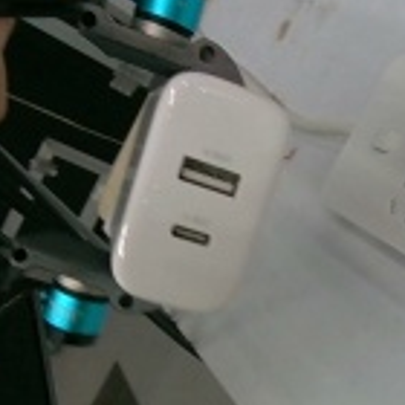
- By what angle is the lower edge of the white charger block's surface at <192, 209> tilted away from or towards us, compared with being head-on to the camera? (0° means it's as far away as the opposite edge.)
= away by 6 degrees
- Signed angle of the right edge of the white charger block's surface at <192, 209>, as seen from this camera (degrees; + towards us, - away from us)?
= -1
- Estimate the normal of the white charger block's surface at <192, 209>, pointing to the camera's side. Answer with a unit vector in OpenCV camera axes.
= x=0.02, y=0.10, z=-1.00
